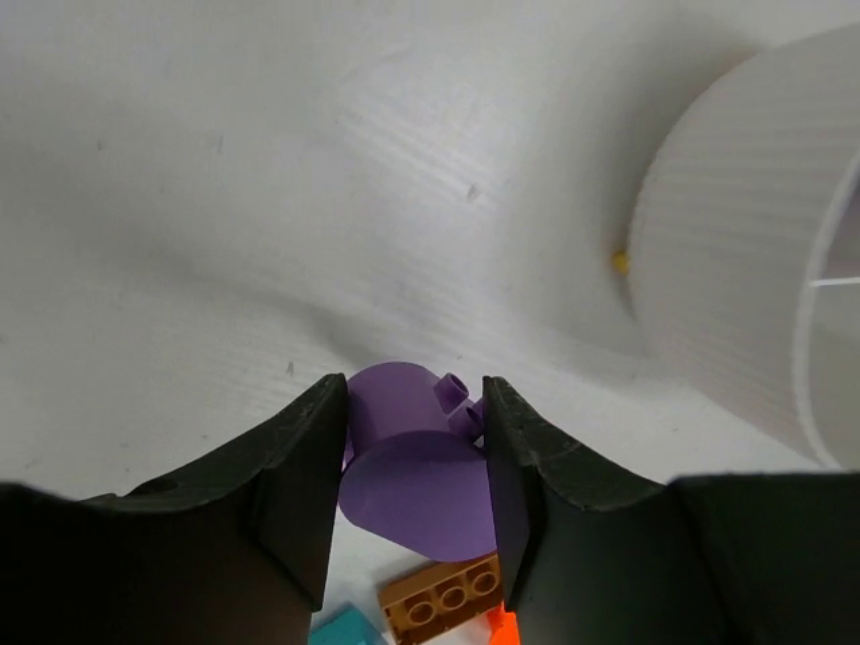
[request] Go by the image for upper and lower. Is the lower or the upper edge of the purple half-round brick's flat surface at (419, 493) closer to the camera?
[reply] Upper
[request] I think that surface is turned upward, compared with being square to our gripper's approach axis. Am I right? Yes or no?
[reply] Yes
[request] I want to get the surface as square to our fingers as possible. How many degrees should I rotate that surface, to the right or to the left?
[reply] Turn it 10° left
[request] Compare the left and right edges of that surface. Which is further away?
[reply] Right
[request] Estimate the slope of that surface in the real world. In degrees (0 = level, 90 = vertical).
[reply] 16°
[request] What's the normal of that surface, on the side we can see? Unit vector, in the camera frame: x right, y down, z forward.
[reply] [0.15, 0.52, -0.84]
